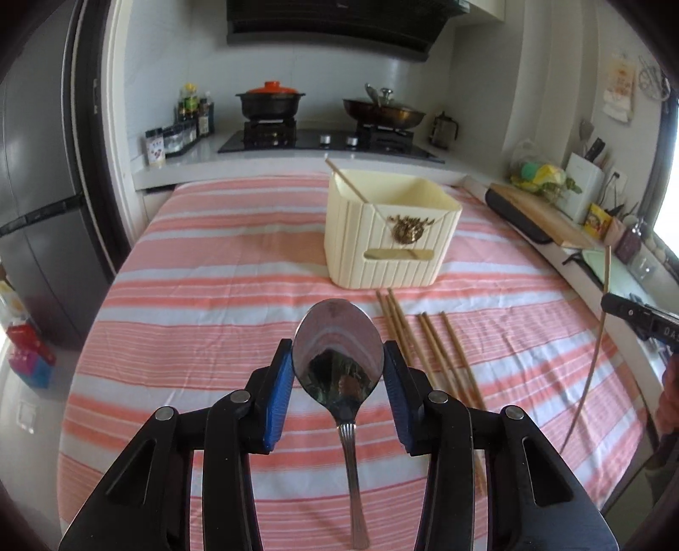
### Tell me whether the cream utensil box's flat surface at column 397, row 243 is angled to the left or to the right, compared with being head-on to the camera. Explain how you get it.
Normal (right, down, forward): x=0.13, y=0.64, z=-0.75
Result: Right

